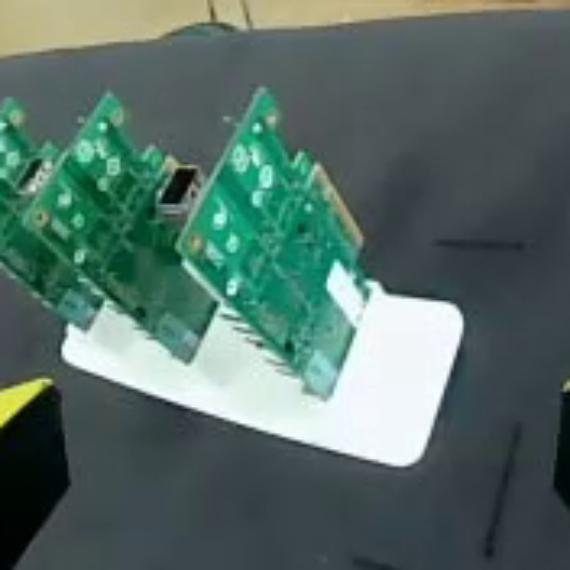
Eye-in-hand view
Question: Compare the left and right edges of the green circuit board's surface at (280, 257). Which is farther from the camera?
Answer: Right.

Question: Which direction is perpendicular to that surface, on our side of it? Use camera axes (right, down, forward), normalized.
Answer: (0.83, 0.14, -0.54)

